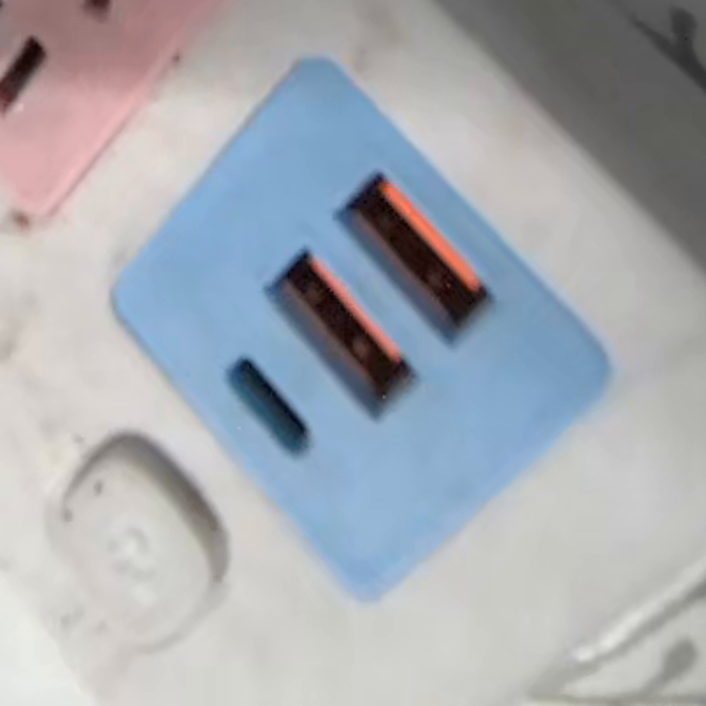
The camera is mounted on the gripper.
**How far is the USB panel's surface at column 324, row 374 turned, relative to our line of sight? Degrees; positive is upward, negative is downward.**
-31

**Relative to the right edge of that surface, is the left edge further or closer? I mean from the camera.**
further

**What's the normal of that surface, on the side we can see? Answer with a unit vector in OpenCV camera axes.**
(-0.33, 0.47, -0.82)

